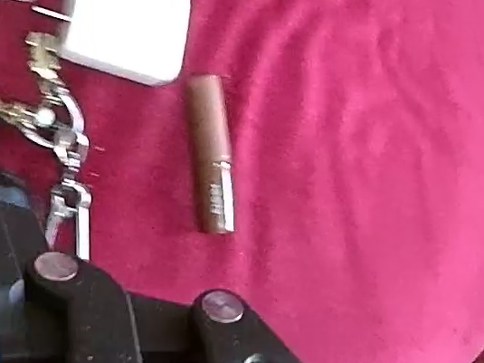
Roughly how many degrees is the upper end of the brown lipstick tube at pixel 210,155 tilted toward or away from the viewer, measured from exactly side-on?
toward by 1°

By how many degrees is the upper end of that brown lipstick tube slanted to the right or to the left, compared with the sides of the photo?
left by 5°

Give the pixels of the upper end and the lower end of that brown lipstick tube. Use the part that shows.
201,75 and 215,235

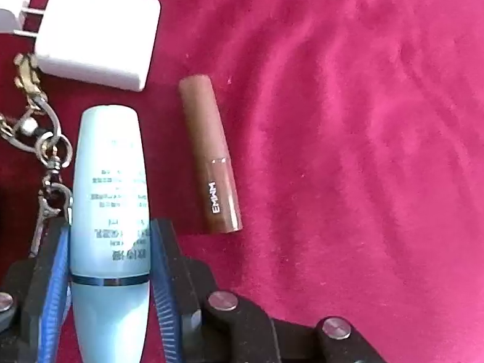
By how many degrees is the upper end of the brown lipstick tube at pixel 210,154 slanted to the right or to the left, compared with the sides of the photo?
left by 11°

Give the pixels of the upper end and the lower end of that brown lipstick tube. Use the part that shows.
193,75 and 225,233

